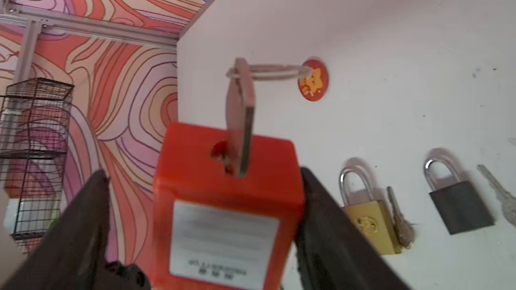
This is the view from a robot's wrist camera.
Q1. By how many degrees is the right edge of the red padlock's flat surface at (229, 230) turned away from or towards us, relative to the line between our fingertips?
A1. towards by 5°

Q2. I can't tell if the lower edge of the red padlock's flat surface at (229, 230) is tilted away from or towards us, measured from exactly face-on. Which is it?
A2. away

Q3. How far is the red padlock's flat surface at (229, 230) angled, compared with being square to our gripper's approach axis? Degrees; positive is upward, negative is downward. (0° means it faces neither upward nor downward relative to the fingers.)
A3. 9

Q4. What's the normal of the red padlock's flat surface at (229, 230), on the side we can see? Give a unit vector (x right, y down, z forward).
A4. x=0.08, y=0.64, z=-0.76

